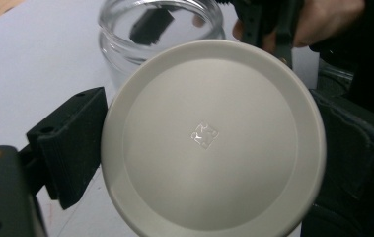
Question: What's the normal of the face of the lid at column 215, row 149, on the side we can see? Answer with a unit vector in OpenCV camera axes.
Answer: (-0.14, -0.21, -0.97)

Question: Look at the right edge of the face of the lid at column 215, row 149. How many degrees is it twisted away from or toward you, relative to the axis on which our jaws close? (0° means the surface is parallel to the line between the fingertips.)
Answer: Toward me by 7°

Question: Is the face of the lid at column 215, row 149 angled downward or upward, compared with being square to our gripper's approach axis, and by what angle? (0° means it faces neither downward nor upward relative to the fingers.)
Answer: Upward by 29°

